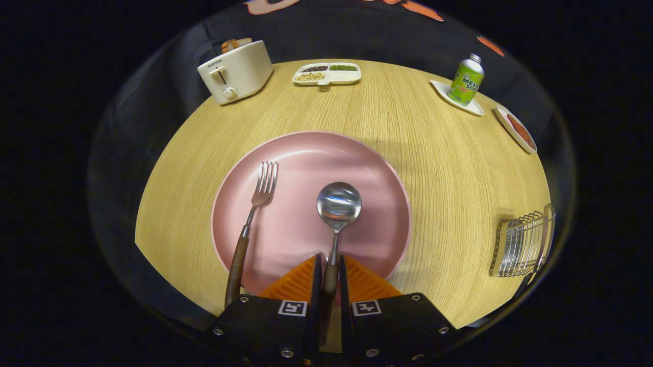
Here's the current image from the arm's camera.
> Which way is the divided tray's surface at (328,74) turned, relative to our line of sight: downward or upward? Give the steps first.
Normal (right, down, forward): (-0.10, -0.41, -0.91)
Result: Up
